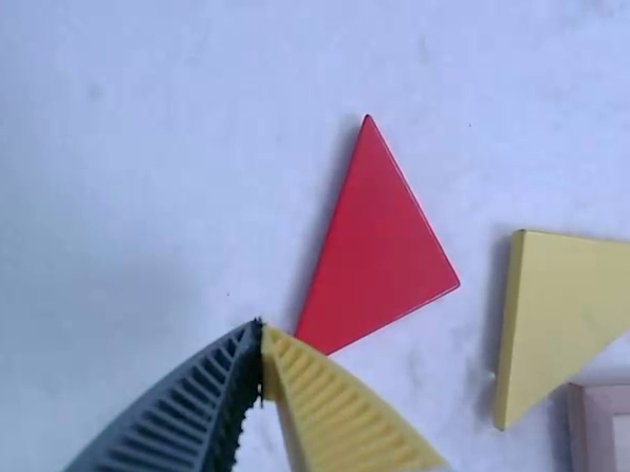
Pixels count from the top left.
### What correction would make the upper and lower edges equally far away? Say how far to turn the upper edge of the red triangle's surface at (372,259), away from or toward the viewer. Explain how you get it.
Normal (right, down, forward): (0.07, -0.10, -0.99)
Result: Turn it 3 degrees toward the viewer

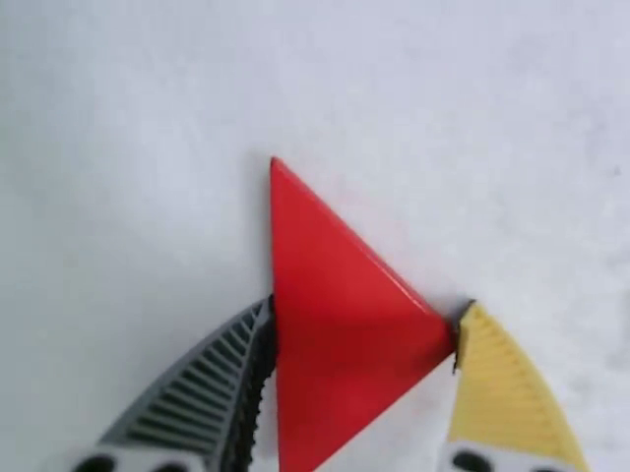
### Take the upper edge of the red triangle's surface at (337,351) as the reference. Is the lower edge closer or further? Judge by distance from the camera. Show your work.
Normal (right, down, forward): (-0.19, 0.32, -0.93)
Result: Further

